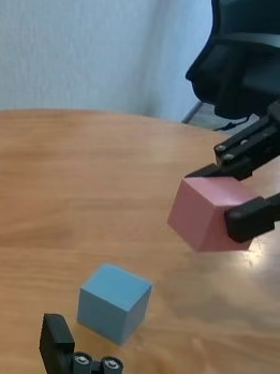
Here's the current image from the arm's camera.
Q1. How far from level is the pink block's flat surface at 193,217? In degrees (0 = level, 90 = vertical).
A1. 81 degrees.

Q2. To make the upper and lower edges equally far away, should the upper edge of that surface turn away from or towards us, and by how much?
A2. Turn it 2 degrees away from us.

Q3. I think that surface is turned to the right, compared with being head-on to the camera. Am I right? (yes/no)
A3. No.

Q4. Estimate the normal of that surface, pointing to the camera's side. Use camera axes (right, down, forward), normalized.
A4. (-0.86, 0.00, -0.51)

